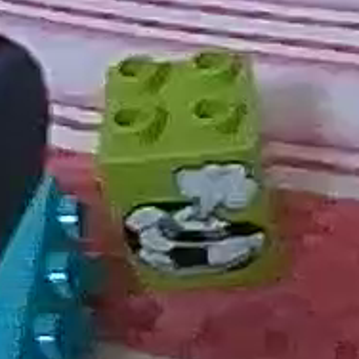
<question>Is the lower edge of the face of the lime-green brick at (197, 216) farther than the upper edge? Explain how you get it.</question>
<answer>Normal (right, down, forward): [-0.03, 0.66, -0.75]
Result: Yes</answer>
